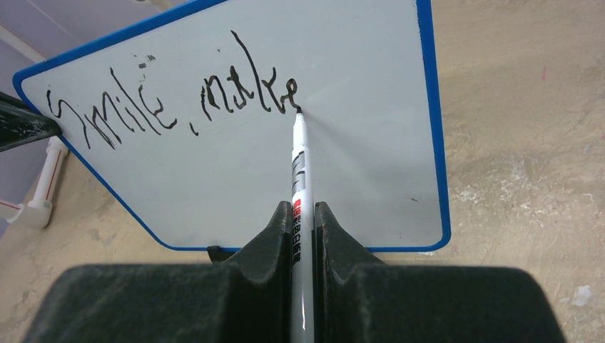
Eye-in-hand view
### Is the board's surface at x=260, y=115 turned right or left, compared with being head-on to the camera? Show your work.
Normal (right, down, forward): (-0.24, 0.65, -0.72)
Result: left

